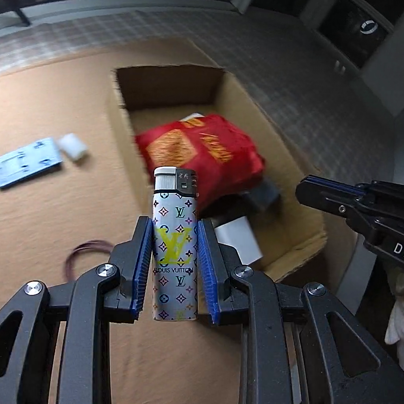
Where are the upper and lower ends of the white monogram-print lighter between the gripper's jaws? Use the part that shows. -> (175, 166) and (175, 321)
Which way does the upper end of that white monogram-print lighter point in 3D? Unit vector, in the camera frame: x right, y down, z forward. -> (-0.03, -0.99, 0.14)
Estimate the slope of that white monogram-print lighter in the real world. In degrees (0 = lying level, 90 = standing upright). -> 16°
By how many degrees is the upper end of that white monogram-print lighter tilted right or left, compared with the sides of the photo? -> 0°
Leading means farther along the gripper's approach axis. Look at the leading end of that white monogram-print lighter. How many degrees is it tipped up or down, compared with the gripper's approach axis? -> 56° up
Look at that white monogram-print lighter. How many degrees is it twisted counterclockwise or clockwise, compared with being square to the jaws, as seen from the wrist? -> 0°
